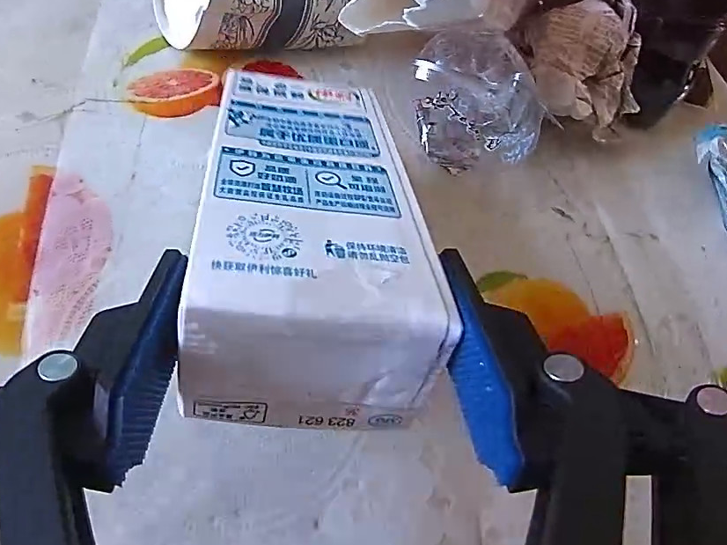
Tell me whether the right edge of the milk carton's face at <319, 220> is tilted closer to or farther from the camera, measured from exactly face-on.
farther
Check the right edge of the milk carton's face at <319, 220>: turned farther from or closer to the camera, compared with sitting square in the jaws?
farther
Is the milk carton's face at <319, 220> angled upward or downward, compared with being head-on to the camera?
up
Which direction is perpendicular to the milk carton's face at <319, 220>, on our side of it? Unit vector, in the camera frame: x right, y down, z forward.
x=0.23, y=-0.74, z=-0.64
